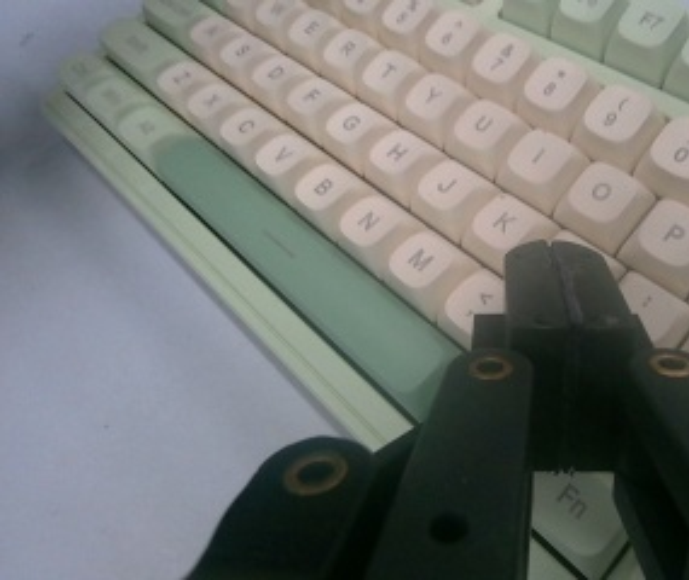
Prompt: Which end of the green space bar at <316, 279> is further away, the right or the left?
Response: The left end

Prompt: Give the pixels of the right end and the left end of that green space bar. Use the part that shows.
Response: <443, 392> and <165, 144>

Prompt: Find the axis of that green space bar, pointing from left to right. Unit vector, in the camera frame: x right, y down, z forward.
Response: (0.59, 0.54, -0.60)

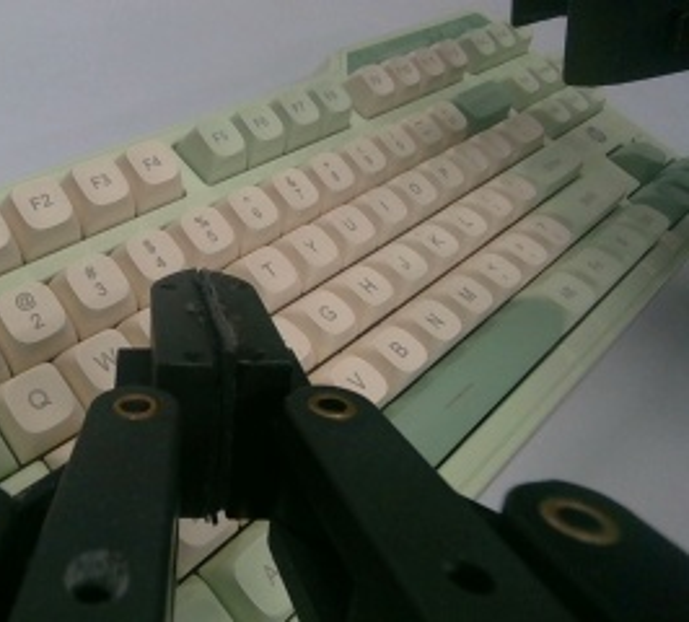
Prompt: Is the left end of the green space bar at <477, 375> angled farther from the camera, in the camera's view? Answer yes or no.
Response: No

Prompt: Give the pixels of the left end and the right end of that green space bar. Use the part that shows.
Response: <408, 442> and <552, 302>

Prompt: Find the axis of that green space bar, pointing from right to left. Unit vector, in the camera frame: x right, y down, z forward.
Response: (-0.56, 0.41, -0.72)

